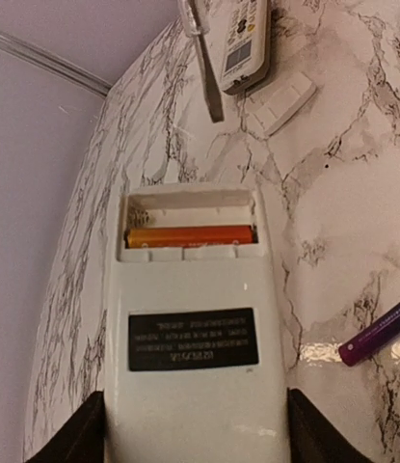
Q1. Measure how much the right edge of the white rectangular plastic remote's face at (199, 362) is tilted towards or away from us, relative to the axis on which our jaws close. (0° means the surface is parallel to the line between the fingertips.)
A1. 0°

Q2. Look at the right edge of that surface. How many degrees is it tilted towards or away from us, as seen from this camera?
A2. towards by 1°

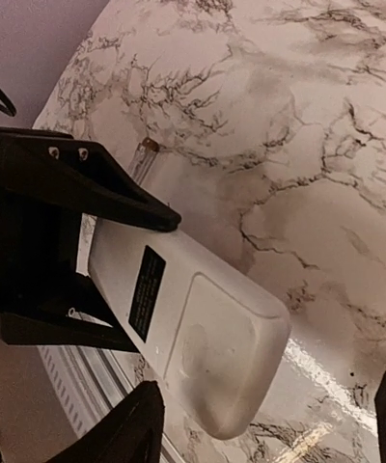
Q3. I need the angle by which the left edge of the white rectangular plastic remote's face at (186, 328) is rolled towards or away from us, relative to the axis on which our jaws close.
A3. away by 39°

